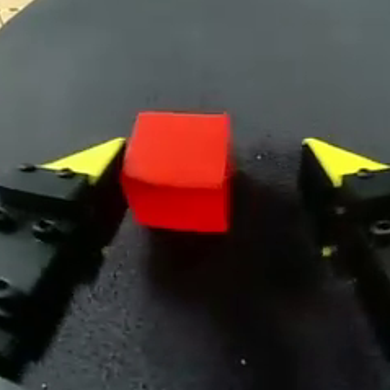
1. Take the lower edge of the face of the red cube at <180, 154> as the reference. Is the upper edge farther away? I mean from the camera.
yes
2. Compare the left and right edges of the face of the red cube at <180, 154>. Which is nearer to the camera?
right
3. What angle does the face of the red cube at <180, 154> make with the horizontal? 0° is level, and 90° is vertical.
2 deg
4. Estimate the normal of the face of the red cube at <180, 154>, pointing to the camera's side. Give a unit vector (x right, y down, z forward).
x=-0.10, y=-0.51, z=-0.86
